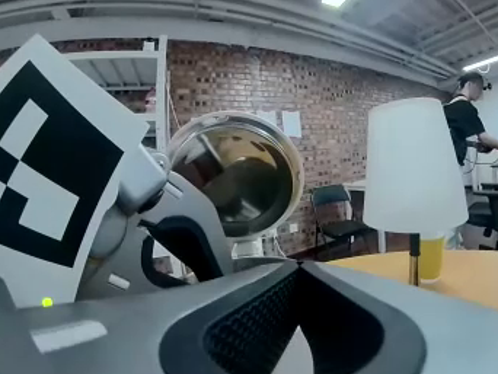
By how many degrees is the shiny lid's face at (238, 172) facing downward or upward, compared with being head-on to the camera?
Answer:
19° down.
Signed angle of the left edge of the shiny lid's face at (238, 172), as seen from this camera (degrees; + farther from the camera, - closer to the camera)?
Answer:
5
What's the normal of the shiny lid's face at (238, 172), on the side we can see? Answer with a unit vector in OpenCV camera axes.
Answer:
[-0.03, 0.39, -0.92]
